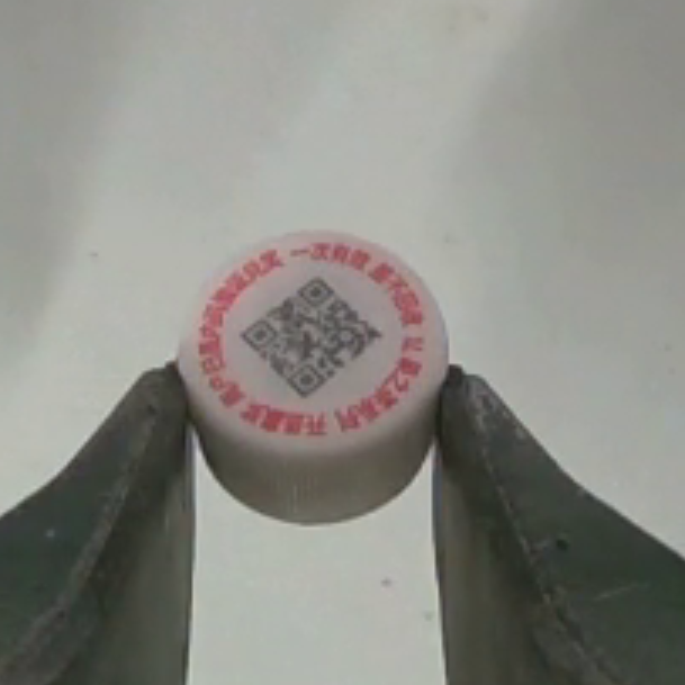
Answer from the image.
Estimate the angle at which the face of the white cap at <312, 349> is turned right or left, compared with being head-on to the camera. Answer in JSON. {"direction": "left", "degrees": 1}
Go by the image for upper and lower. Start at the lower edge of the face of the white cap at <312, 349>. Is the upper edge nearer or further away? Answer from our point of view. Further away.
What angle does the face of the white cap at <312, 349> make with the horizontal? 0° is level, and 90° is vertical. 52°.
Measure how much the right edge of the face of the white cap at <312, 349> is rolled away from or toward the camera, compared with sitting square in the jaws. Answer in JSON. {"direction": "away", "degrees": 1}
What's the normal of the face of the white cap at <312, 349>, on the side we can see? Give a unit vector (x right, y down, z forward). (0.01, -0.55, -0.84)
